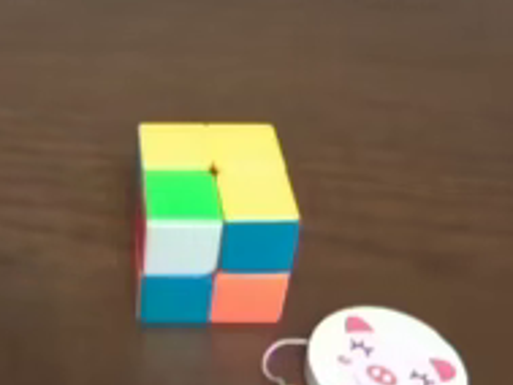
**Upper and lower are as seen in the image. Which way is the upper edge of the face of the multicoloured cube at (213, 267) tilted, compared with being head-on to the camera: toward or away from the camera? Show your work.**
Normal (right, down, forward): x=0.11, y=0.68, z=-0.72
Result: Toward

